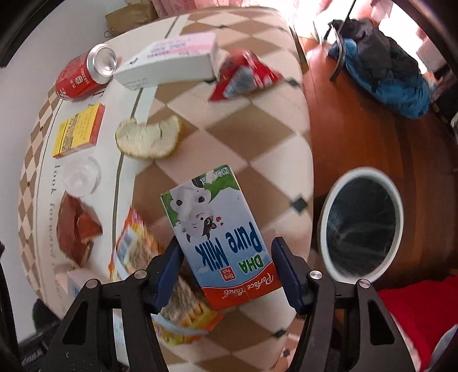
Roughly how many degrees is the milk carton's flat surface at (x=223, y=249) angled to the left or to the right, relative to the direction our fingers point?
To the left by 2°
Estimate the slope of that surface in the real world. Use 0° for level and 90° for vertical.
4°
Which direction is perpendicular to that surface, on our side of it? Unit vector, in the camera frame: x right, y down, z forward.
x=-0.03, y=-0.14, z=-0.99
